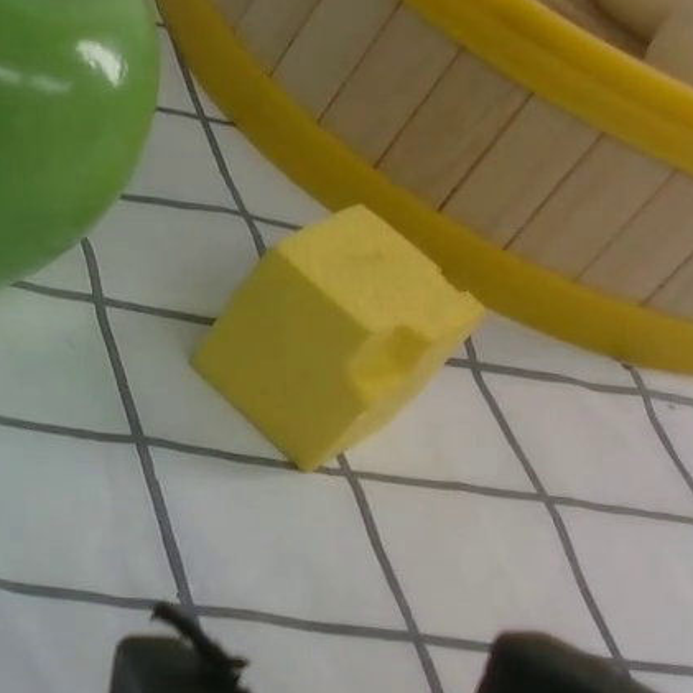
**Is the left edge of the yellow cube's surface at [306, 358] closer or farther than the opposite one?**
farther

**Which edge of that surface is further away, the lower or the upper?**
the lower edge

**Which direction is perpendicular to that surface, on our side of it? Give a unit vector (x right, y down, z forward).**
x=-0.48, y=0.28, z=-0.83

